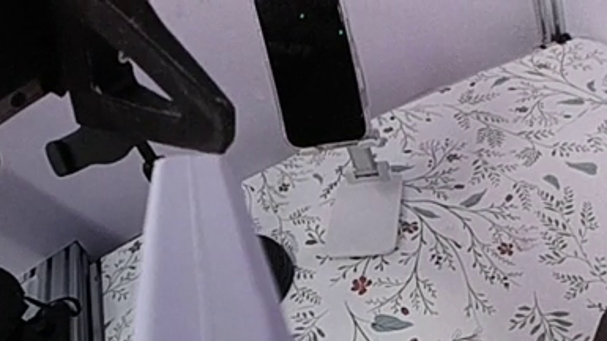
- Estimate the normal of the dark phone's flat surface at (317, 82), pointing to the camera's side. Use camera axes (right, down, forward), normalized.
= (-0.29, 0.22, -0.93)
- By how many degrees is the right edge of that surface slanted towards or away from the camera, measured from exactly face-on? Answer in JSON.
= {"direction": "towards", "degrees": 15}
